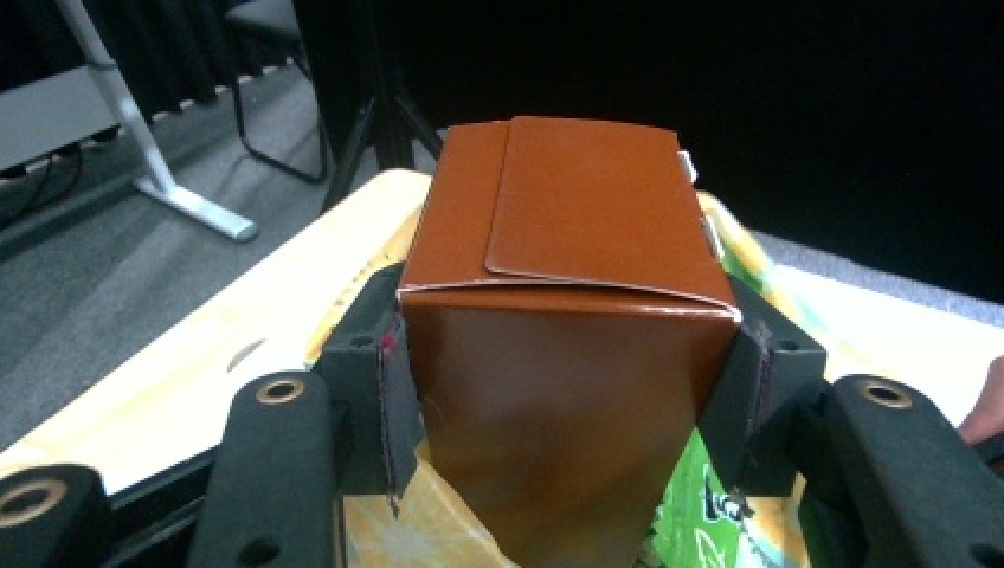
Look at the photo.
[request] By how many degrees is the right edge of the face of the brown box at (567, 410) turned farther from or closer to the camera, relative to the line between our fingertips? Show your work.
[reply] Normal (right, down, forward): [-0.05, 0.57, -0.82]
Line between the fingertips: [1.00, 0.00, 0.00]
Result: closer to the camera by 3 deg
